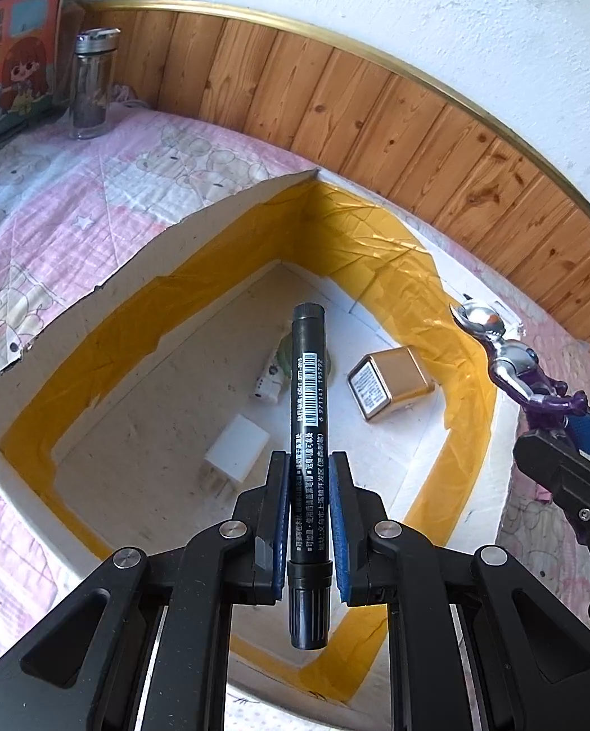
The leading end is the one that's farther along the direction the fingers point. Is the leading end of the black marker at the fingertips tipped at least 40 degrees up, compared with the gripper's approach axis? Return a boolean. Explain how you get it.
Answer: Ends: upper (307, 303); lower (309, 649)
Axis, lower to upper (right, down, forward): x=0.01, y=-0.92, z=0.40
Fingers: x=0.02, y=-0.24, z=0.97
Result: true
